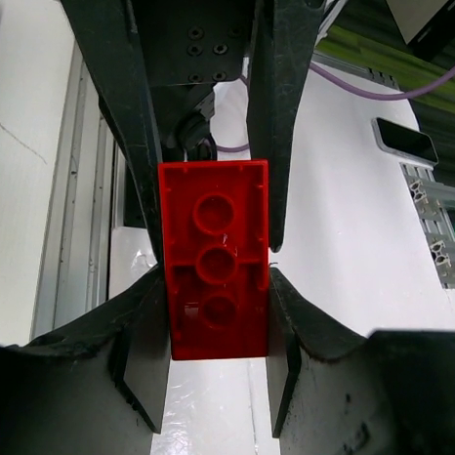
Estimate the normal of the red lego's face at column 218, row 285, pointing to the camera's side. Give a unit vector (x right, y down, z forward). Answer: x=0.01, y=0.15, z=-0.99
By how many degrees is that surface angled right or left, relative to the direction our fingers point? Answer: right by 3°
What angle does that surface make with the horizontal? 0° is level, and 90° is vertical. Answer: 43°
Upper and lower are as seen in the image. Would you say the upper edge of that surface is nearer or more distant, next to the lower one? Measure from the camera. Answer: nearer
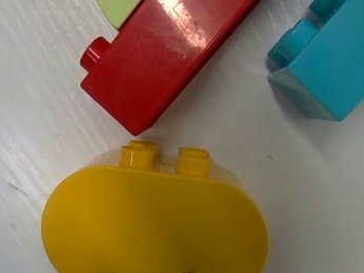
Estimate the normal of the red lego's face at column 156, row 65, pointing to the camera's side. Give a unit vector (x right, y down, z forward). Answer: x=-0.05, y=0.10, z=-0.99
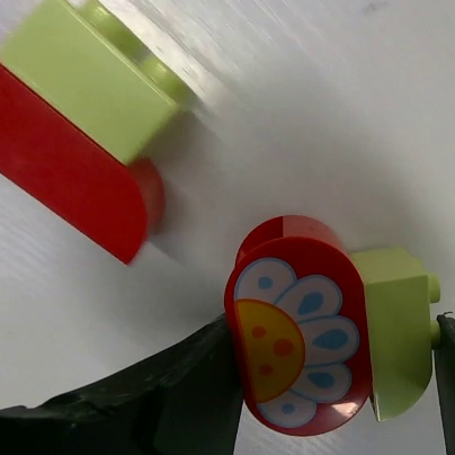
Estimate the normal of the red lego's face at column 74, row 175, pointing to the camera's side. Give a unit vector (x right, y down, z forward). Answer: x=-0.06, y=0.21, z=-0.98
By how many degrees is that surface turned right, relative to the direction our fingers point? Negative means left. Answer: 15
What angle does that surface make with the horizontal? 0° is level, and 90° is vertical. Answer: 3°
